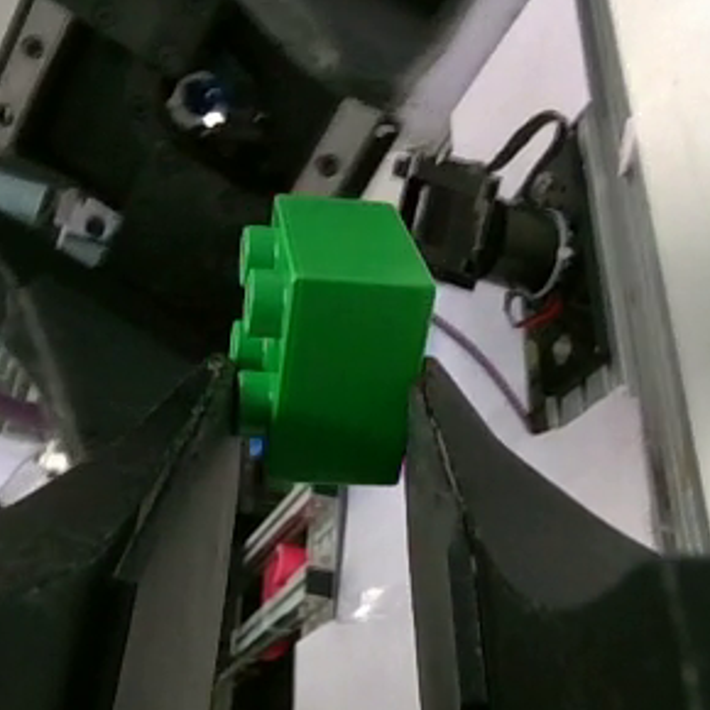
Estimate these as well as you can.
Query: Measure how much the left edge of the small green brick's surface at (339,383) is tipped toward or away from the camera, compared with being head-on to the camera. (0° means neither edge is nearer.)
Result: 5° toward.
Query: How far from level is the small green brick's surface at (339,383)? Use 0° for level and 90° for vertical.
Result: 85°.
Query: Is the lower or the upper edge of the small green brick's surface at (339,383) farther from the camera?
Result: Lower.
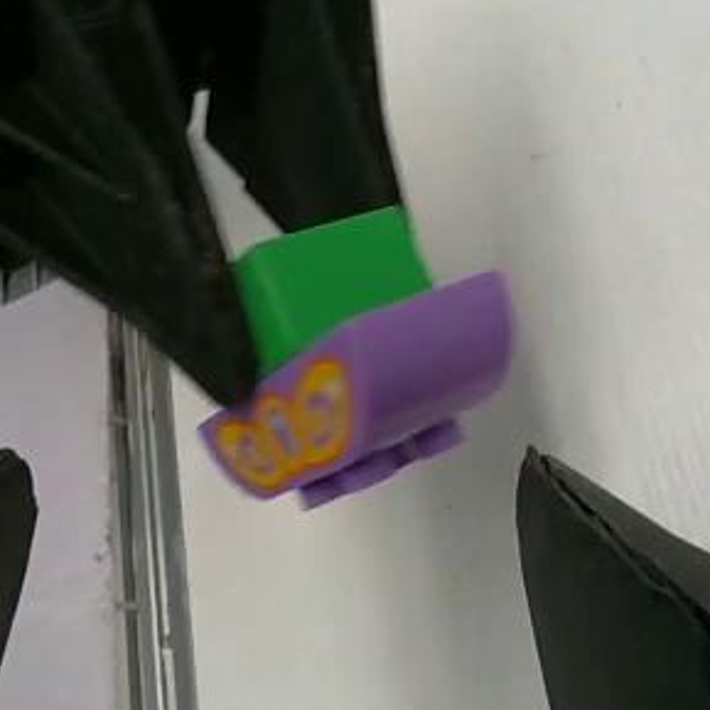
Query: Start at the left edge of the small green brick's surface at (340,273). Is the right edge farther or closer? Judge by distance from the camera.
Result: Farther.
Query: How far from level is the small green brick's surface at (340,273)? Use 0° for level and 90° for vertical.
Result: 60°.
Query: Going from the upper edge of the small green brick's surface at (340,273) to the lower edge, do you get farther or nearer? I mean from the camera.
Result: Nearer.
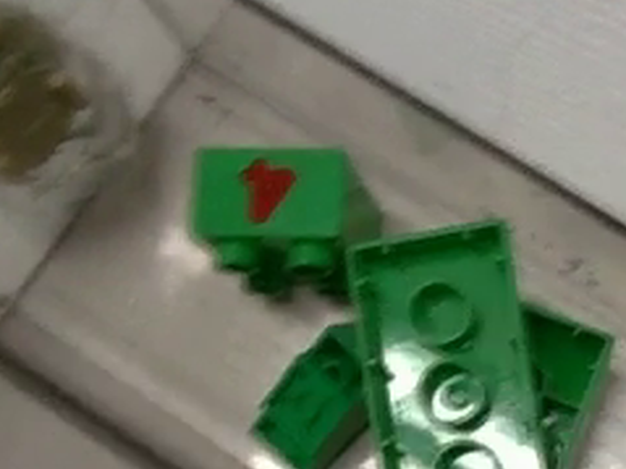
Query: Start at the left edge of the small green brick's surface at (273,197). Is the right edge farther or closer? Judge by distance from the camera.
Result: Closer.
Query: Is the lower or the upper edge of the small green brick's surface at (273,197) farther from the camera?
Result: Upper.
